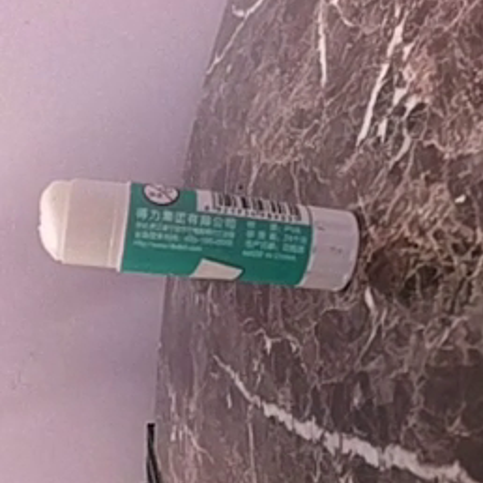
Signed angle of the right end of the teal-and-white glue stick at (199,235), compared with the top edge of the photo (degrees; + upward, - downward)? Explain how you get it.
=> Ends: right (358,254); left (38,219)
Result: -6
